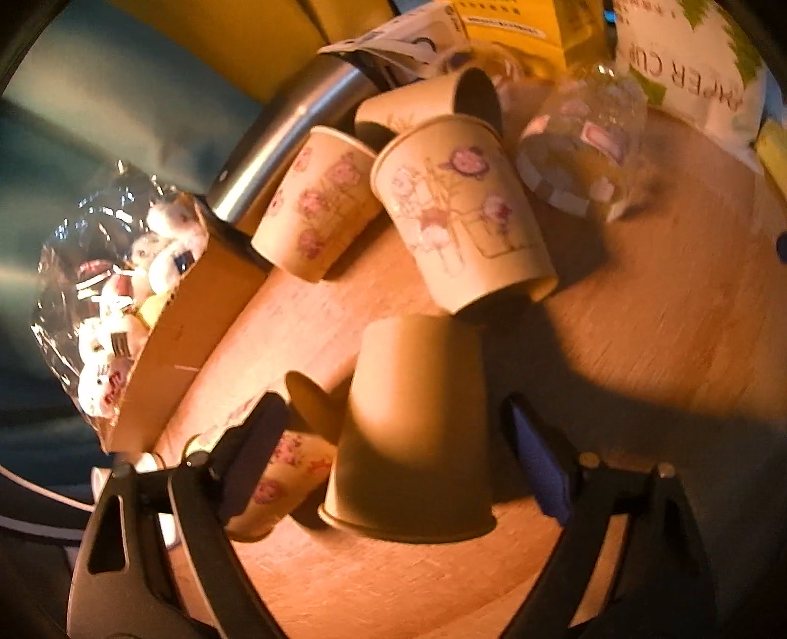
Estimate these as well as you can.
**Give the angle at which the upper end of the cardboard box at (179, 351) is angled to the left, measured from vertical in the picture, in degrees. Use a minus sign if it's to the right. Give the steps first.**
Ends: upper (247, 245); lower (129, 466)
Result: -28

